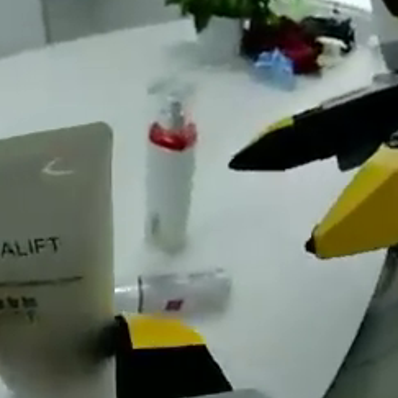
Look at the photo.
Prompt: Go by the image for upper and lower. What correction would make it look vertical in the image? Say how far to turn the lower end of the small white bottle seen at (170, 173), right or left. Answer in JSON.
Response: {"turn": "right", "degrees": 3}

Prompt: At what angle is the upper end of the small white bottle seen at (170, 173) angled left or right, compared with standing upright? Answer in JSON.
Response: {"direction": "left", "degrees": 1}

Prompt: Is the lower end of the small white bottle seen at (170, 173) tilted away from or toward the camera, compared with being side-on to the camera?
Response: Away.

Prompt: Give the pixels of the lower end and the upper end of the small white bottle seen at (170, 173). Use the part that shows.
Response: (164, 252) and (171, 94)

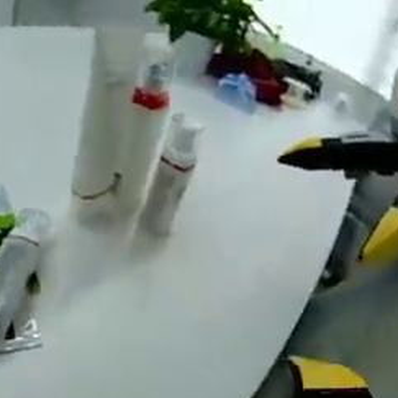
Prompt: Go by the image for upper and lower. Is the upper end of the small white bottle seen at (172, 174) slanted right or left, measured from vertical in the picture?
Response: Right.

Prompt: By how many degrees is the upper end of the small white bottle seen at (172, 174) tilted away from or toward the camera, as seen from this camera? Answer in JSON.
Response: {"direction": "toward", "degrees": 26}

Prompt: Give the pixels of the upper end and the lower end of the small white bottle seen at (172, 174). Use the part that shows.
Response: (188, 115) and (154, 233)

